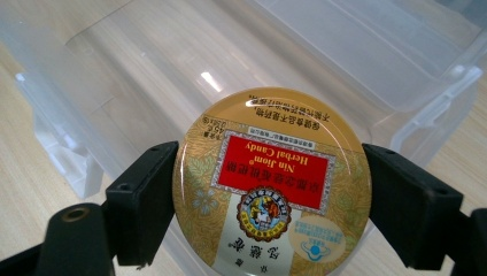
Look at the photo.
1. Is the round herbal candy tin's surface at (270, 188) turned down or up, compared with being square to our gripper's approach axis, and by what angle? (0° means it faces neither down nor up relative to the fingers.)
30° up
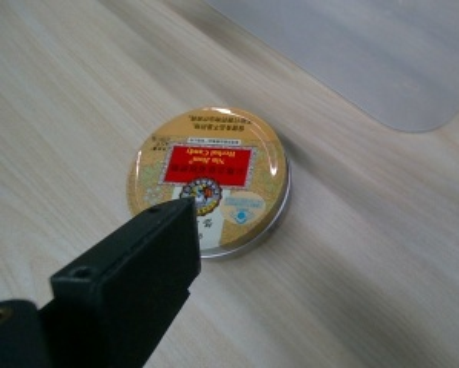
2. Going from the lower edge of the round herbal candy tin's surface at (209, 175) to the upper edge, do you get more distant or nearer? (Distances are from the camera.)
More distant
